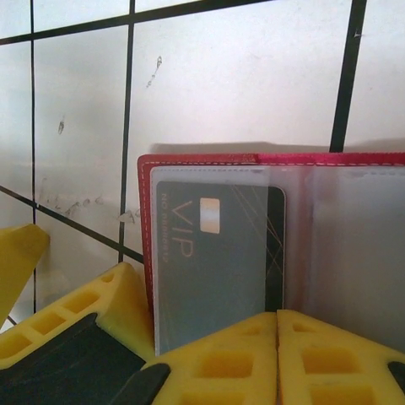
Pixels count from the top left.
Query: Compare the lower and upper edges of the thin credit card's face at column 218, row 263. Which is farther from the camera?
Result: Lower
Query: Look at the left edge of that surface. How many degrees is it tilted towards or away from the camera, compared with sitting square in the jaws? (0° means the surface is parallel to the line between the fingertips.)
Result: Away by 31 degrees
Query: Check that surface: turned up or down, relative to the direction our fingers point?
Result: Up
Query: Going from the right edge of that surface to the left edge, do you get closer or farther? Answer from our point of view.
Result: Farther
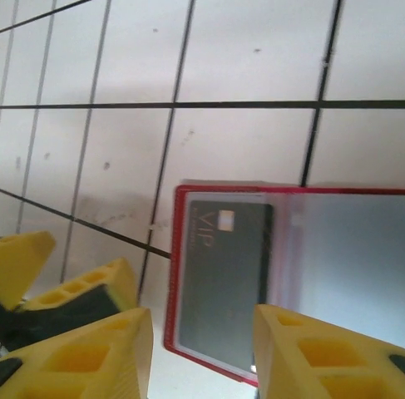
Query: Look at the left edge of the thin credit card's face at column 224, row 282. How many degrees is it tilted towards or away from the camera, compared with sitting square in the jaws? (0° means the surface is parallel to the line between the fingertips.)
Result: Away by 37 degrees
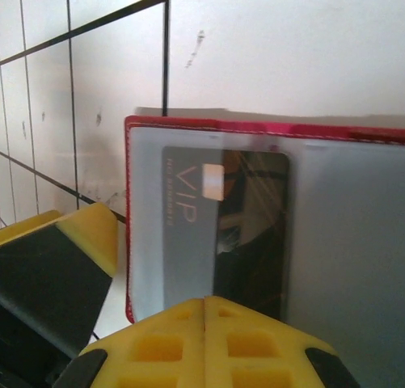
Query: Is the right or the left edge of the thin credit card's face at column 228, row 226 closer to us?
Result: Right
